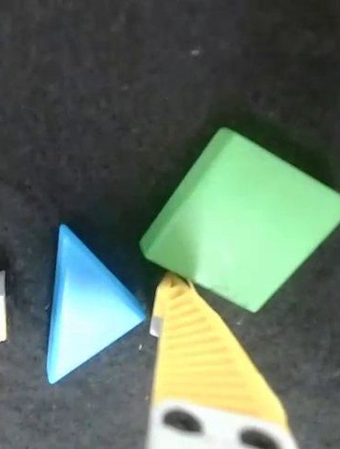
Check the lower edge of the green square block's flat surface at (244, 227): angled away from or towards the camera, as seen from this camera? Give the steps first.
Normal (right, down, forward): (0.23, 0.39, -0.89)
Result: away

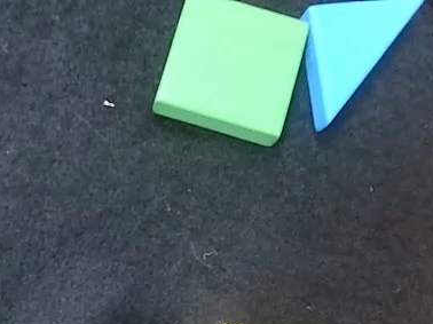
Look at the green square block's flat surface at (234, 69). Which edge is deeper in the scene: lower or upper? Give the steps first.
Normal (right, down, forward): (0.22, -0.30, -0.93)
Result: upper

